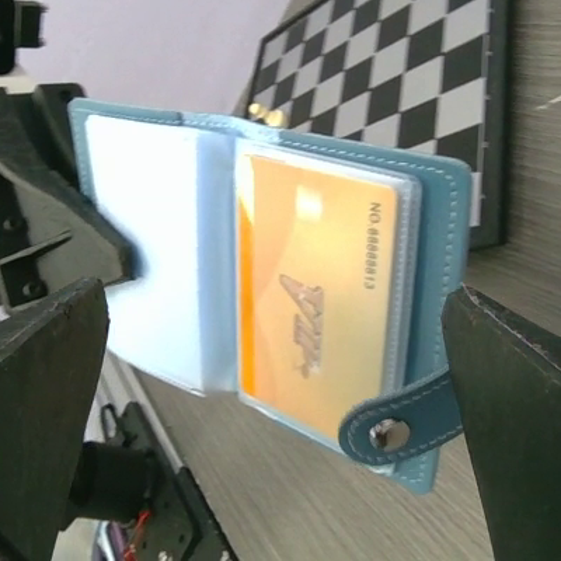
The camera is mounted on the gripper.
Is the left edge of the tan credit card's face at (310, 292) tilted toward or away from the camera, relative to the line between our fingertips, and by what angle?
Away by 39°.
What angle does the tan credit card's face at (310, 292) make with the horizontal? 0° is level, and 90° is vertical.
39°.
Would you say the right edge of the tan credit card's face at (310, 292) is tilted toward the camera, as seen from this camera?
Yes.
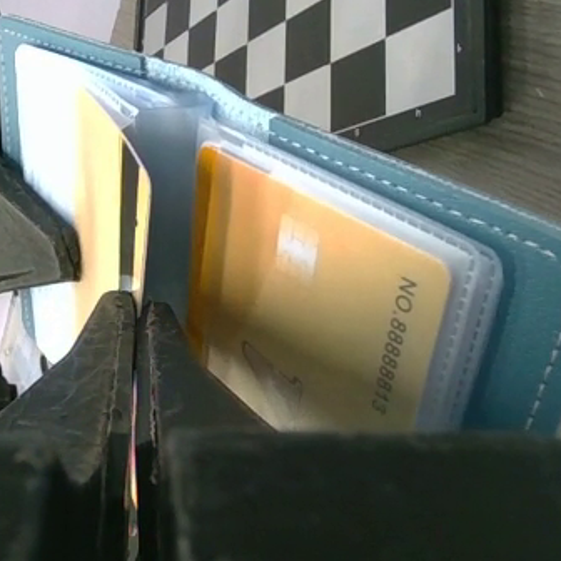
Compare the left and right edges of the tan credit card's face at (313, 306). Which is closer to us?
Right.
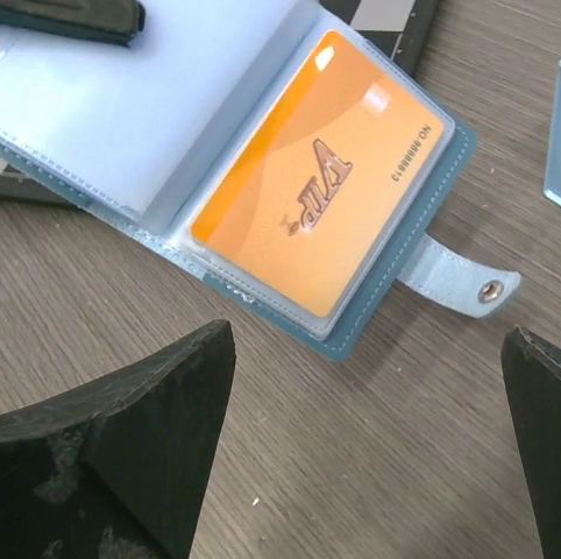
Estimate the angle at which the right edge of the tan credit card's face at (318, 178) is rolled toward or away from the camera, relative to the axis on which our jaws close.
Away by 19°.
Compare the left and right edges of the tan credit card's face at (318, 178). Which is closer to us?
Left.
